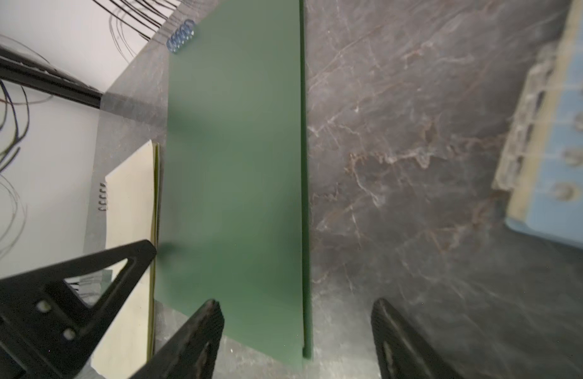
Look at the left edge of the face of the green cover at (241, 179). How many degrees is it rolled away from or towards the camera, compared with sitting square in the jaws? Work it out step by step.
Normal (right, down, forward): [-0.61, -0.10, -0.79]
Line between the fingertips: [1.00, 0.01, -0.03]
Result: 36 degrees away
